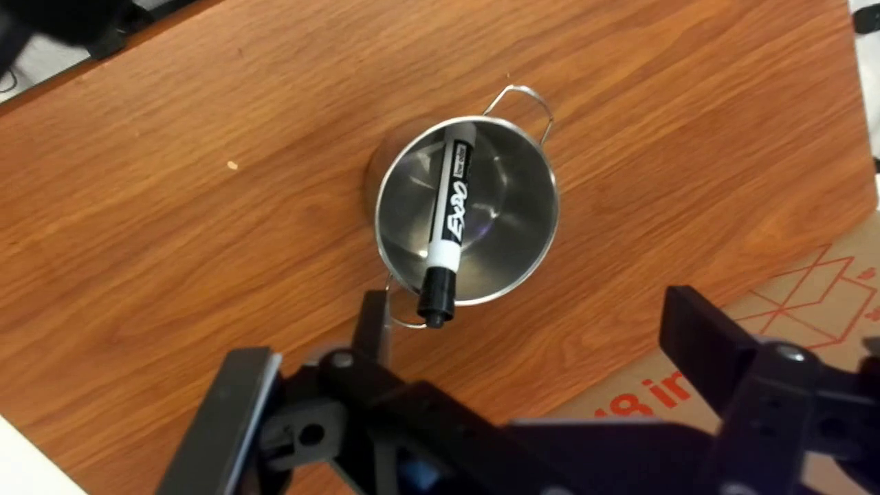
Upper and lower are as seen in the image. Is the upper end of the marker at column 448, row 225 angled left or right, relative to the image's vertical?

Right.

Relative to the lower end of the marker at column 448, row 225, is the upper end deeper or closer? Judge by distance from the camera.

Deeper.

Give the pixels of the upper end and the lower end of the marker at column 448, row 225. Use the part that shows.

column 462, row 121 and column 433, row 327

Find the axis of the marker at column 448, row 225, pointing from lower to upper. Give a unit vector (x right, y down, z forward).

(0.14, -0.94, 0.33)

